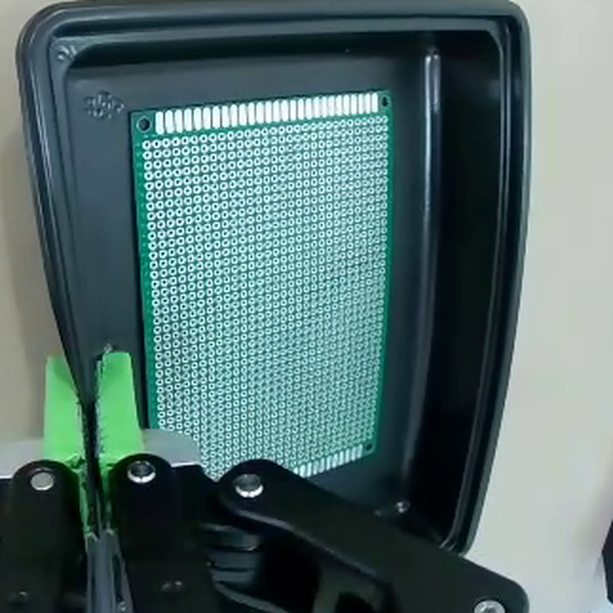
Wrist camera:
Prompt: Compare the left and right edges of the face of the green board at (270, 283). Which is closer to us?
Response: the left edge

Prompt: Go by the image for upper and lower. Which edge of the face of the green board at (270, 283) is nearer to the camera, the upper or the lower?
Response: the upper edge

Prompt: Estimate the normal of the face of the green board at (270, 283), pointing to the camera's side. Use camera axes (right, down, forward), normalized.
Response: (0.53, 0.32, -0.79)

